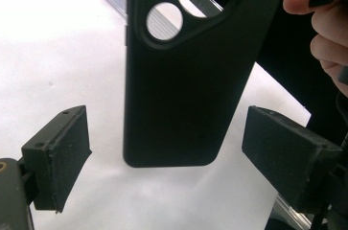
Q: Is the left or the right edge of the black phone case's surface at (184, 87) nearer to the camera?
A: Left
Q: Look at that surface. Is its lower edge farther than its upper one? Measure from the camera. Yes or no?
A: Yes
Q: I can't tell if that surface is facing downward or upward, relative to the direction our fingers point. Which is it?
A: Down
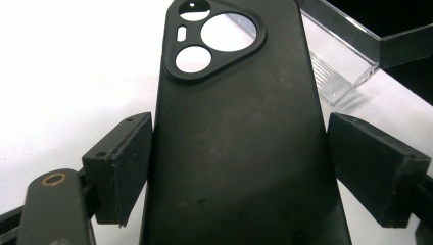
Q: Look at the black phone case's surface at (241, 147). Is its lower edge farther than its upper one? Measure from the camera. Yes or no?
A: No
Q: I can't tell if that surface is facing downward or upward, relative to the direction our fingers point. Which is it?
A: Up
